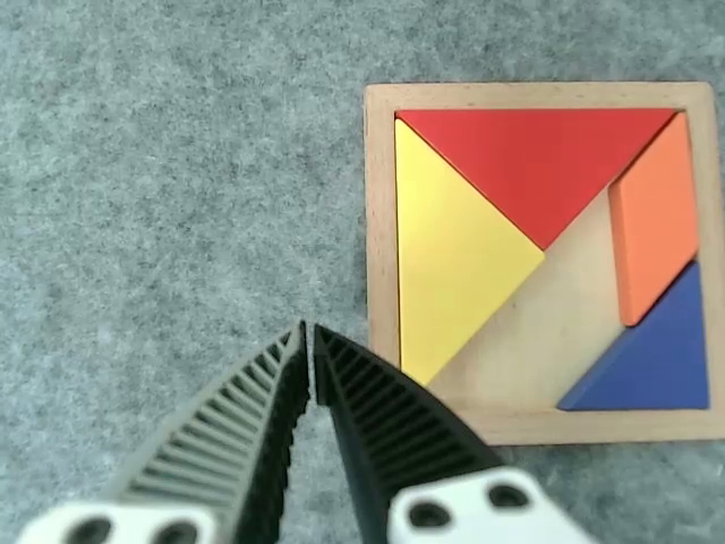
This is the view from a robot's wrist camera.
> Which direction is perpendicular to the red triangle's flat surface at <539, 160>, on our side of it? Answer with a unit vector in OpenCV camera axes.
(0.03, -0.10, -0.99)
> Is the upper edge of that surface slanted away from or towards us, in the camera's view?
away
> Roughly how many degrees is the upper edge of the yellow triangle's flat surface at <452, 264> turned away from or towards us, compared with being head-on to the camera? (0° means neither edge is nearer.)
away by 6°
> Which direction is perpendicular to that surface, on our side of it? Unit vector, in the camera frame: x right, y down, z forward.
(0.02, -0.10, -1.00)
